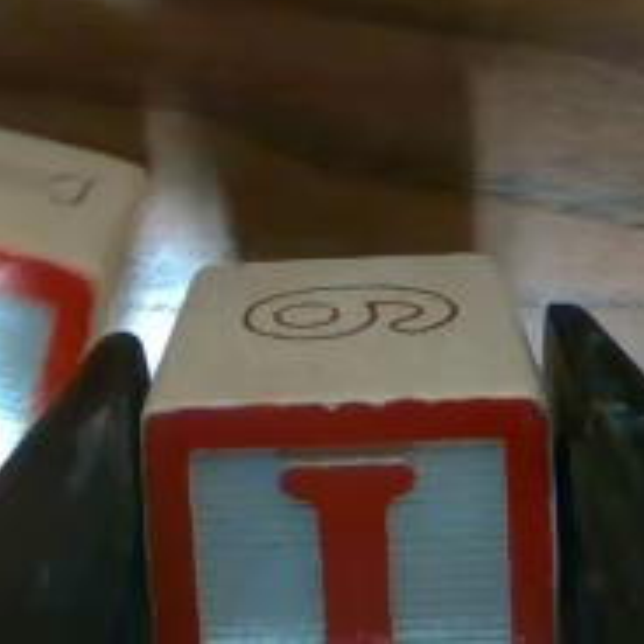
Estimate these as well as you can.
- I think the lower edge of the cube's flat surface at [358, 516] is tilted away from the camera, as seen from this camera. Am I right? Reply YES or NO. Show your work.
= Normal (right, down, forward): [0.02, 0.31, -0.95]
Result: YES
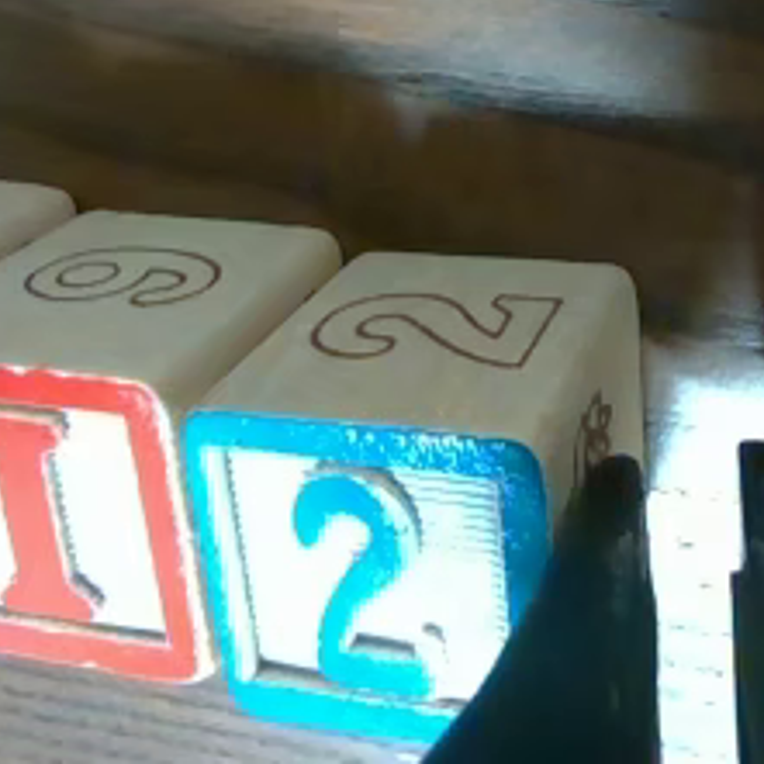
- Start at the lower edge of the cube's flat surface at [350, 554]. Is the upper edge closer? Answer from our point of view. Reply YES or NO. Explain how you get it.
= Normal (right, down, forward): [-0.40, 0.45, -0.80]
Result: YES
